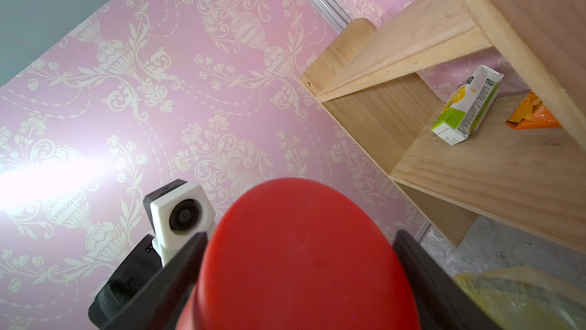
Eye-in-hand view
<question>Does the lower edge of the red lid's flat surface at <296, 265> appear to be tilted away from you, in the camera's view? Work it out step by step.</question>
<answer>Normal (right, down, forward): x=0.16, y=-0.59, z=-0.79
Result: No</answer>
